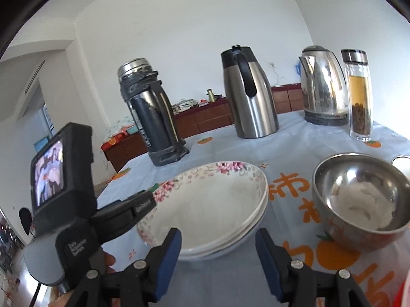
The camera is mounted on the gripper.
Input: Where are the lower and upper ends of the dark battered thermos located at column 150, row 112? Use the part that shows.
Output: column 172, row 163 and column 130, row 60
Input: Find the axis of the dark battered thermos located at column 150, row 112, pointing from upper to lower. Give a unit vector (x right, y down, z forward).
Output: [0.33, 0.89, 0.32]
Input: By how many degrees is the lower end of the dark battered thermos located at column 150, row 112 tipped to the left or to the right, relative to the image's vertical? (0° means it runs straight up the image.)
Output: right by 22°
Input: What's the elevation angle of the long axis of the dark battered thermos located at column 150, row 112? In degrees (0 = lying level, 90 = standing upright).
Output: 88°
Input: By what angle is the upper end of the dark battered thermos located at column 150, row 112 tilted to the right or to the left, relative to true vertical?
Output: 0°
